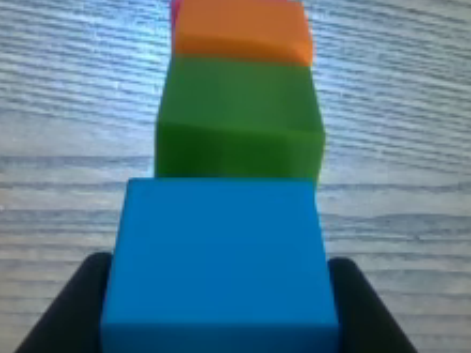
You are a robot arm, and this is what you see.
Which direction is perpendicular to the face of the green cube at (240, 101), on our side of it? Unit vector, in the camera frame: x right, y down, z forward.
x=0.08, y=-0.79, z=-0.61
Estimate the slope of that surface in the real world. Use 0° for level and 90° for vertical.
84 deg
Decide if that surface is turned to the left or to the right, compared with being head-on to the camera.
right
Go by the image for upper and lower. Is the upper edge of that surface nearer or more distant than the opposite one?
more distant
